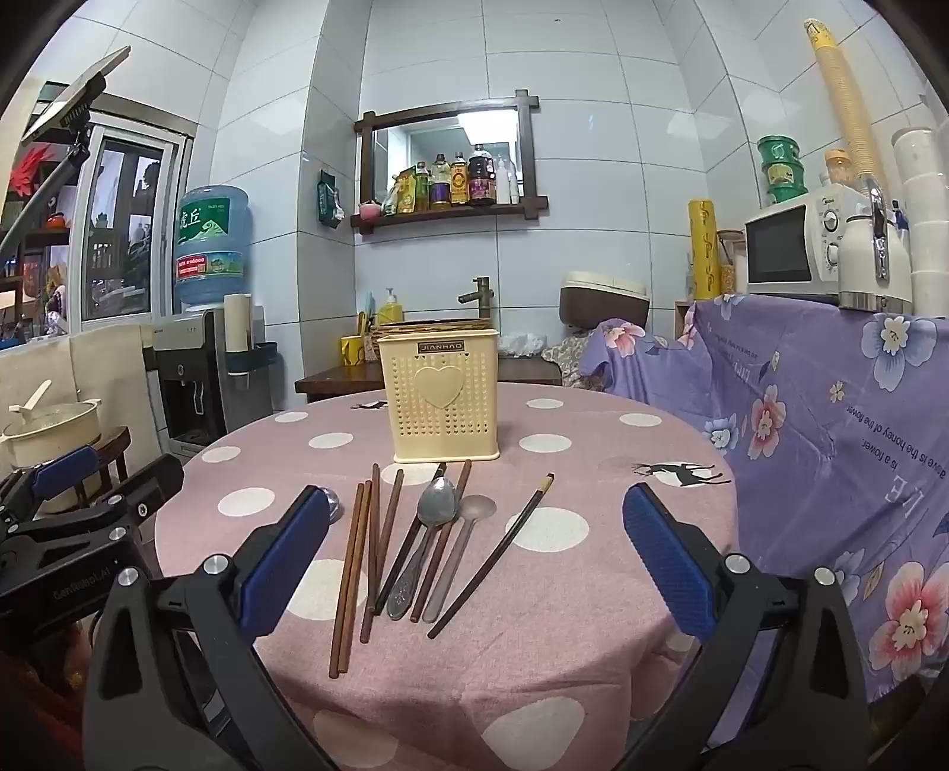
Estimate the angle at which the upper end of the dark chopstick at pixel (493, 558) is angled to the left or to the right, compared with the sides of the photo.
to the right by 37°
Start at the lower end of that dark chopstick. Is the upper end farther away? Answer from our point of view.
yes
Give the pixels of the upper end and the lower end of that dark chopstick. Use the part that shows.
(552, 474) and (429, 637)
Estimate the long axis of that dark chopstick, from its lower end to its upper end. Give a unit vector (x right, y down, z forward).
[0.47, -0.22, 0.86]
